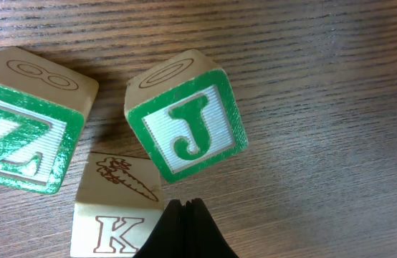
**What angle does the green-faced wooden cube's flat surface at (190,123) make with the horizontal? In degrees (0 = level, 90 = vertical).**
4 degrees

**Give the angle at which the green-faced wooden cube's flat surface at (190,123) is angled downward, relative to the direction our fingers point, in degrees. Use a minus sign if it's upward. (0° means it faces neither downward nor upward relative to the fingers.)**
2

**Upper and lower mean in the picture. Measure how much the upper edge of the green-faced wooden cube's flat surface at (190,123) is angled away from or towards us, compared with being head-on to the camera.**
Towards by 27 degrees

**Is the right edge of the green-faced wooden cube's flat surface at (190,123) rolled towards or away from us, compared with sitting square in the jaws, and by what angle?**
Away by 7 degrees

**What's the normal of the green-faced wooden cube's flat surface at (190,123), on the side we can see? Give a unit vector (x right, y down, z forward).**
(0.16, 0.46, -0.87)

